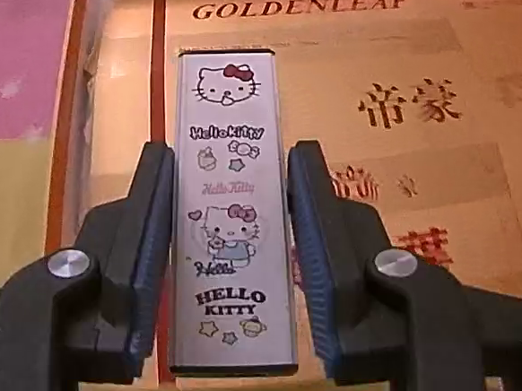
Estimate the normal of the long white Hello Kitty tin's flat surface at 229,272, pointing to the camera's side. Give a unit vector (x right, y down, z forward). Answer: x=0.02, y=-0.30, z=-0.96
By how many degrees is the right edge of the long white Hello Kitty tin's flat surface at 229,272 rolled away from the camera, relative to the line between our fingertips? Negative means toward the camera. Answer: -2
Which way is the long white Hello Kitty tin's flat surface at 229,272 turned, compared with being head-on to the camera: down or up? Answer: up
